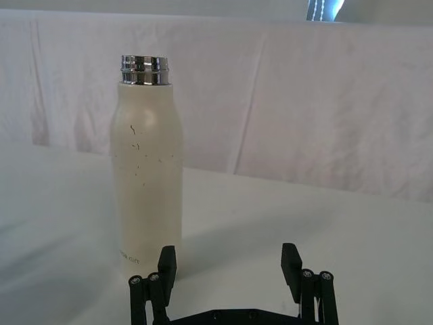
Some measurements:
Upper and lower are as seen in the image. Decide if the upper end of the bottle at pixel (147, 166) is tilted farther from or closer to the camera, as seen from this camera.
Closer
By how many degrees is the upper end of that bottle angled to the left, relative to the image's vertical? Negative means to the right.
1
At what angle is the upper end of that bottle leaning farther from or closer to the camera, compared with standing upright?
Farther by 2°
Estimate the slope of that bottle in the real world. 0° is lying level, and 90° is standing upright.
87°
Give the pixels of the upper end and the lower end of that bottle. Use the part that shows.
(145, 56) and (150, 276)
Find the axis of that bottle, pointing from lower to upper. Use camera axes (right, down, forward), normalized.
(0.06, -0.95, -0.31)
